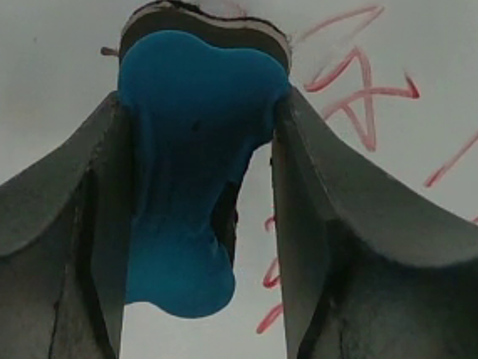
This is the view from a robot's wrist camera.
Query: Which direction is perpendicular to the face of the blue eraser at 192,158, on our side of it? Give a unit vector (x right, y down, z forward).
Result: (0.06, 0.48, -0.87)
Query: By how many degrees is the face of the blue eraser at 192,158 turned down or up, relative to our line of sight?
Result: 27 degrees down
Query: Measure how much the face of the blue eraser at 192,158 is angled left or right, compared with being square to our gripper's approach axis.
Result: 2 degrees right
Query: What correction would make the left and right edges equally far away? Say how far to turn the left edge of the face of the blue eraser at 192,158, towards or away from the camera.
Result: 0 degrees
